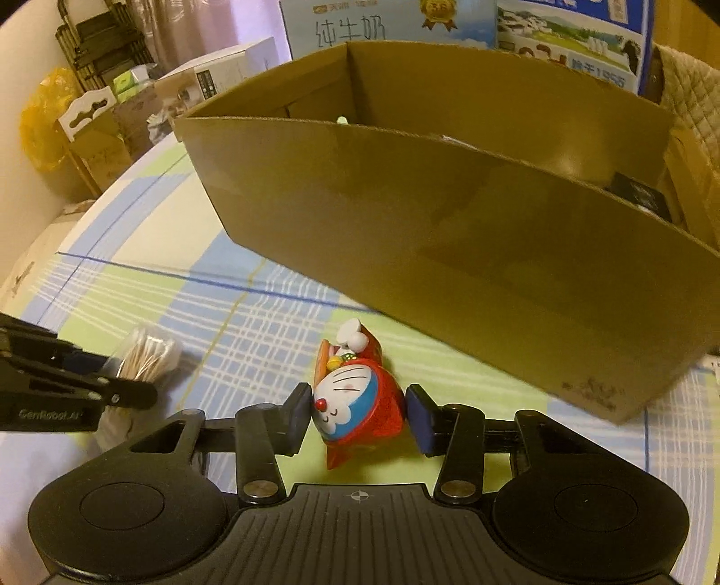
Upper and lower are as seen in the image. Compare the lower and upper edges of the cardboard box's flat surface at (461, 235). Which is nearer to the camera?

The upper edge.

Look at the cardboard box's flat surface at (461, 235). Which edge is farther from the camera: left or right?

The left edge.

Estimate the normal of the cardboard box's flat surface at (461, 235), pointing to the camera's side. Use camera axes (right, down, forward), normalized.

x=-0.56, y=0.70, z=-0.45

